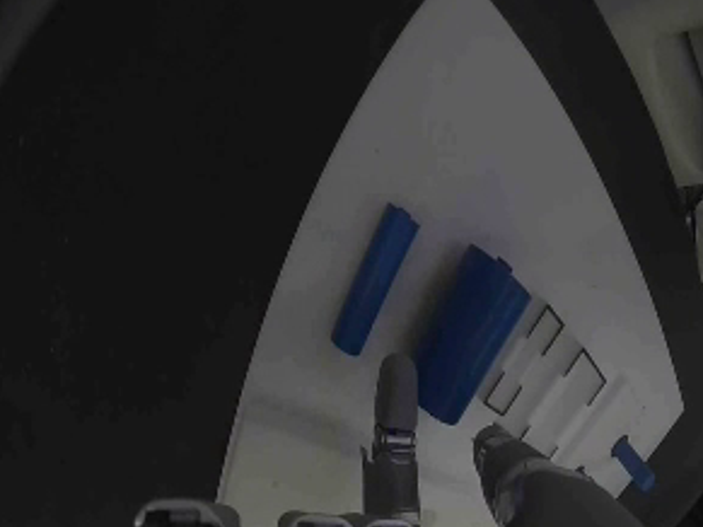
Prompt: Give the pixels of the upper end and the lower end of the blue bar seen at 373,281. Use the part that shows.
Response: 406,212 and 343,350

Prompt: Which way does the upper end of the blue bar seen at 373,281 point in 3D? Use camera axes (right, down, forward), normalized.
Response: (0.46, -0.88, -0.11)

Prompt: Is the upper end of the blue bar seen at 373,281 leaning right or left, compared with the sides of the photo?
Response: Right

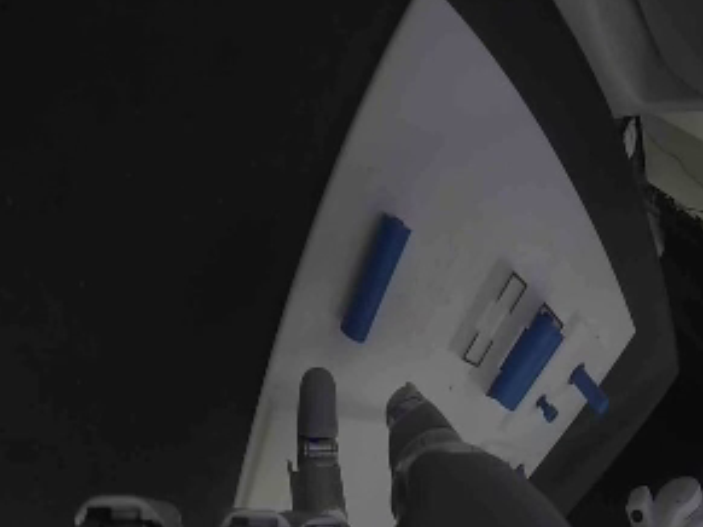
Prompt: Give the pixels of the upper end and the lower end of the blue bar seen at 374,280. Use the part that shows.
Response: 399,220 and 351,339

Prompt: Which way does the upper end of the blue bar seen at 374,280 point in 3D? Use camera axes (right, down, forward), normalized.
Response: (0.40, -0.90, -0.17)

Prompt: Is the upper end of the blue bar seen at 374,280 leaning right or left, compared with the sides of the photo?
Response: Right

